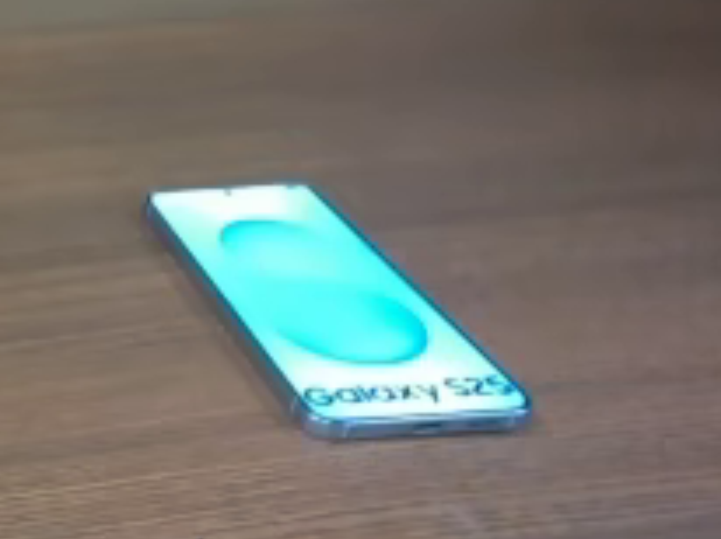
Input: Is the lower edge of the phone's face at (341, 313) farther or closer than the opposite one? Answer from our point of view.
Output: Closer
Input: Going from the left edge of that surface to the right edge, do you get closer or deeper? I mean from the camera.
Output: Deeper
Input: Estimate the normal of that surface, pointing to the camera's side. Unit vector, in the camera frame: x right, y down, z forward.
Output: x=0.22, y=-0.84, z=-0.50
